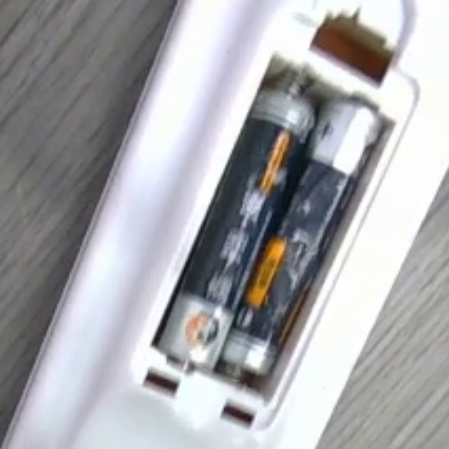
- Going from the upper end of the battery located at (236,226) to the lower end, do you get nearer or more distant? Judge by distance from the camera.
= nearer
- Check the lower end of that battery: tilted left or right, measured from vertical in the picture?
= left
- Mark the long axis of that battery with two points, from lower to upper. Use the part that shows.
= (179,361) and (300,75)
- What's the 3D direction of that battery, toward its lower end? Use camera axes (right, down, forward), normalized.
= [-0.38, 0.91, -0.18]
